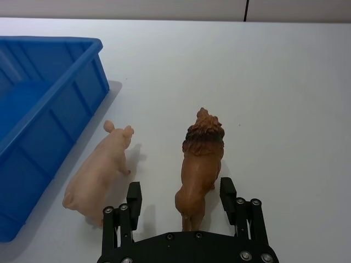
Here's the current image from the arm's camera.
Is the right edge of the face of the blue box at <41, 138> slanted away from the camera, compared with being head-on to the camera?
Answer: Yep
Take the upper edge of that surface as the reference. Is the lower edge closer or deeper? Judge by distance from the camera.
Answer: Deeper
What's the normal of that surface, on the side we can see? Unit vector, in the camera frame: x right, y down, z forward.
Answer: (0.98, 0.17, -0.11)
